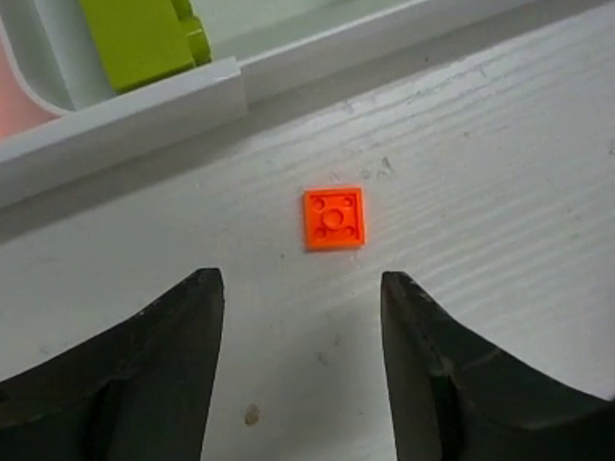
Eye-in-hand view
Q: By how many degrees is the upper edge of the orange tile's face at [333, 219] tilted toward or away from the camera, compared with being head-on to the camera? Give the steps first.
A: Normal (right, down, forward): (0.00, -0.06, -1.00)
Result: Away by 4 deg
